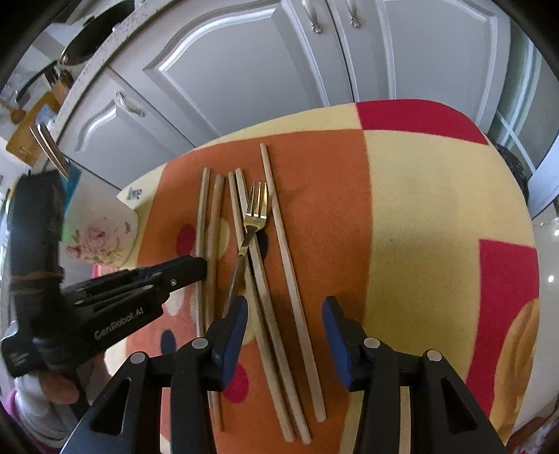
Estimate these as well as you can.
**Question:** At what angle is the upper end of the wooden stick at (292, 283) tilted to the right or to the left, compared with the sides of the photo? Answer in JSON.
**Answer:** {"direction": "left", "degrees": 12}

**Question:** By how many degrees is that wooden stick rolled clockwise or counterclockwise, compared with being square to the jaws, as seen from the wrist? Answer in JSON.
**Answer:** {"direction": "CCW", "degrees": 14}

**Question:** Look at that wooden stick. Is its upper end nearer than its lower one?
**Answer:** No.

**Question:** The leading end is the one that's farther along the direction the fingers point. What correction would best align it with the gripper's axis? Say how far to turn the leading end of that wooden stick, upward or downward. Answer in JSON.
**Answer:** {"turn": "down", "degrees": 53}

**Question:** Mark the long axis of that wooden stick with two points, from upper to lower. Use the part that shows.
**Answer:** (261, 143) and (321, 421)

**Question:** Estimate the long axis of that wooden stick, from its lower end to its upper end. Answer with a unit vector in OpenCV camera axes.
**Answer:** [-0.19, -0.87, 0.45]

